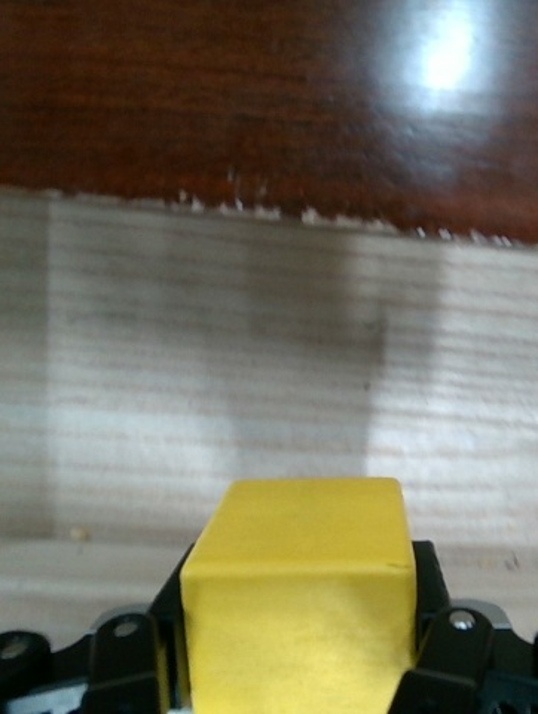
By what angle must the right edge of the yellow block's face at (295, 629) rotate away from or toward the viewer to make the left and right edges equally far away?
Turn it 6 degrees away from the viewer
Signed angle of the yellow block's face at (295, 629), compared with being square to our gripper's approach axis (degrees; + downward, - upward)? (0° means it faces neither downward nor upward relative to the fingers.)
1
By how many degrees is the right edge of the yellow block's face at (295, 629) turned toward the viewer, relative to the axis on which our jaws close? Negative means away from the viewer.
1
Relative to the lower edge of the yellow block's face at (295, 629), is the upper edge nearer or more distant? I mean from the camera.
Nearer
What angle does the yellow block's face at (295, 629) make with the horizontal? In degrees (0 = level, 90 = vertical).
2 degrees
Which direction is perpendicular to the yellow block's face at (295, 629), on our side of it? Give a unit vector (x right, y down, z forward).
[-0.14, 0.13, -0.98]
